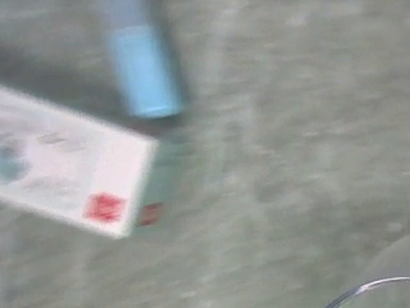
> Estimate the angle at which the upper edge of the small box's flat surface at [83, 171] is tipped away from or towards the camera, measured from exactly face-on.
Towards the camera by 4 degrees
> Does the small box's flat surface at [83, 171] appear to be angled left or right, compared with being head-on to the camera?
Left
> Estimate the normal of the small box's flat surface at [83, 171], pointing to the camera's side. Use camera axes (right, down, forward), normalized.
x=-0.38, y=0.02, z=-0.92
